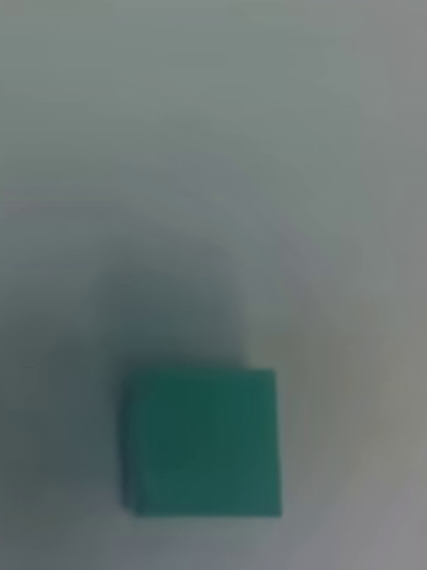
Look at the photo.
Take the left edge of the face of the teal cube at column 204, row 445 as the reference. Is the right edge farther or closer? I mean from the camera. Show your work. Normal (right, down, forward): x=0.16, y=-0.17, z=-0.97
Result: Farther
